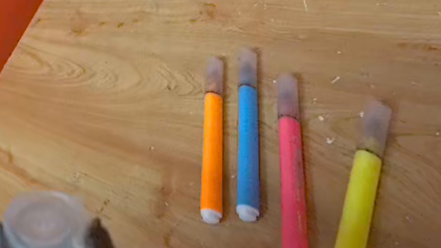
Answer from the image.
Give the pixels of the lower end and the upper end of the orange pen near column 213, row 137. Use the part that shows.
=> column 212, row 224 and column 215, row 57
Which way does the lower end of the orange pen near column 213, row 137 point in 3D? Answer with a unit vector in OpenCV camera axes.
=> [-0.05, 0.85, -0.53]
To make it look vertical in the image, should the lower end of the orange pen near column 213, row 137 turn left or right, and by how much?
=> turn it 1° right
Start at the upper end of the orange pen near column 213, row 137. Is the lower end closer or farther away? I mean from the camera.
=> closer
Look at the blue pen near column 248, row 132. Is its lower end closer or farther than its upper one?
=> closer
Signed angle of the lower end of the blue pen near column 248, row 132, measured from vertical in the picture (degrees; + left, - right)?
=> 0
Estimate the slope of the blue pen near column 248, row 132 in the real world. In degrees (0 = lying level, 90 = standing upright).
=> 1°
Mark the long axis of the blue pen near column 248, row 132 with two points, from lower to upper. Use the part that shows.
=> column 248, row 221 and column 247, row 50
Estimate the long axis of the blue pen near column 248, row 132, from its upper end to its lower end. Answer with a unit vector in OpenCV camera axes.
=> [-0.07, 0.86, -0.51]
